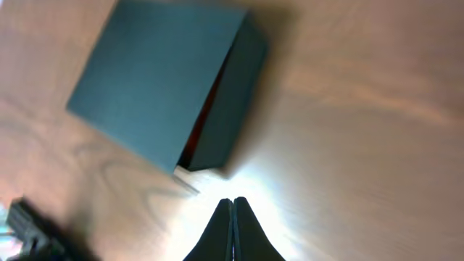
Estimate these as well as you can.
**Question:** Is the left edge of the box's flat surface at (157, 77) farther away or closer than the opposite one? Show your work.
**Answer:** Normal (right, down, forward): [-0.42, -0.08, -0.91]
Result: Farther away

